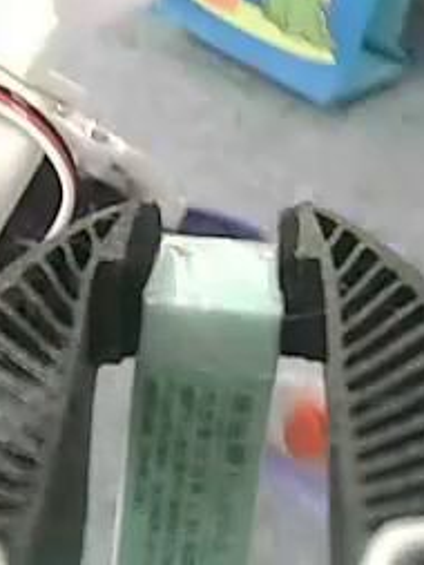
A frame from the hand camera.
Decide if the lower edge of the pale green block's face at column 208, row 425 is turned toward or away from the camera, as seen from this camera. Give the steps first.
Normal (right, down, forward): [-0.03, 0.63, -0.77]
Result: away from the camera

